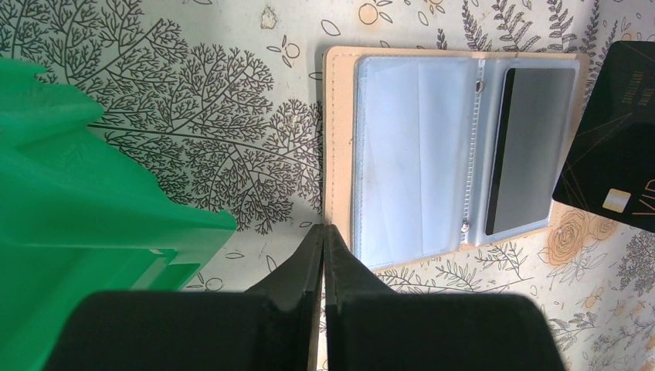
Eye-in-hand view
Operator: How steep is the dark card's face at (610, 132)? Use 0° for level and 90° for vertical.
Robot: 73°
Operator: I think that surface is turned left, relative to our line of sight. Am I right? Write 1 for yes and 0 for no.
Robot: 1
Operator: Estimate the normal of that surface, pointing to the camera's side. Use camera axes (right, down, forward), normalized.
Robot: (-0.78, 0.06, -0.63)
